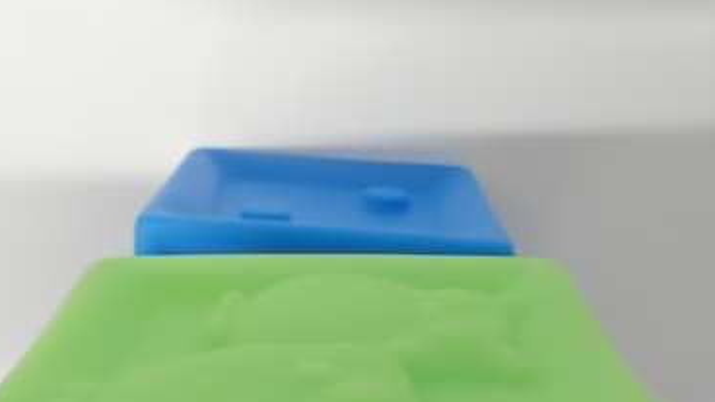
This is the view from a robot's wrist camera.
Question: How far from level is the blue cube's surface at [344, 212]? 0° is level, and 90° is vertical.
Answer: 88 deg.

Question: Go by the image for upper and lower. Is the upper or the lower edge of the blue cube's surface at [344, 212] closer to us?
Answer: The lower edge.

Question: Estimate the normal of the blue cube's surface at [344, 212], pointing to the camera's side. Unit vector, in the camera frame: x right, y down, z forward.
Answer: x=0.07, y=-0.96, z=-0.26

